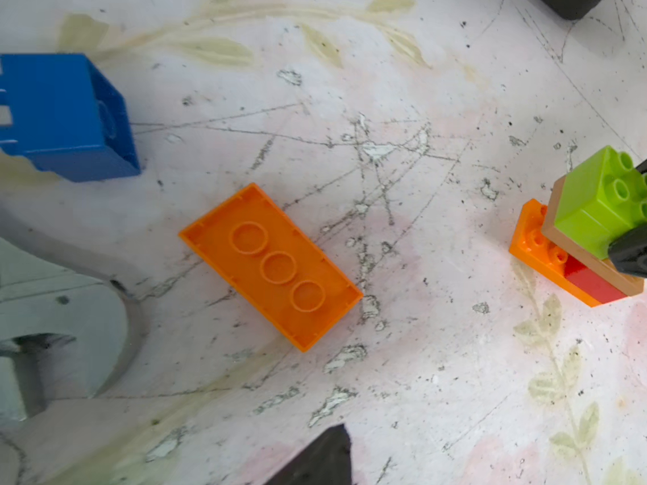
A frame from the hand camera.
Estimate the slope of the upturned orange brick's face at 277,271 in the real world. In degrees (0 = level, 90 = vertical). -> 2°
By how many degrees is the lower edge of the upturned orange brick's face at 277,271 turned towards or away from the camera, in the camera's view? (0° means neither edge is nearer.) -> Towards by 8°
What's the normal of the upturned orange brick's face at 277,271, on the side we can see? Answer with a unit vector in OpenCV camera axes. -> (0.02, -0.19, -0.98)
